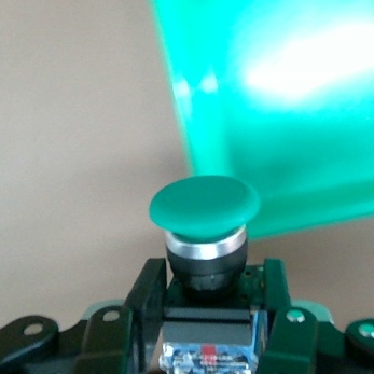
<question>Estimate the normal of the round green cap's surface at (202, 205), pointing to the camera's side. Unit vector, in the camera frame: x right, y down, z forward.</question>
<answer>[-0.15, -0.88, -0.45]</answer>
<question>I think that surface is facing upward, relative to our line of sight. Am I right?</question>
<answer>Yep</answer>
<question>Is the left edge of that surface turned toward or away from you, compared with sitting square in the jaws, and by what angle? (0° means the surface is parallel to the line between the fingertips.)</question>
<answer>5 degrees away</answer>
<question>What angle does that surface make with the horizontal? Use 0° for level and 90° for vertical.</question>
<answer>73 degrees</answer>
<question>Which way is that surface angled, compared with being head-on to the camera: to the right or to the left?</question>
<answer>Left</answer>
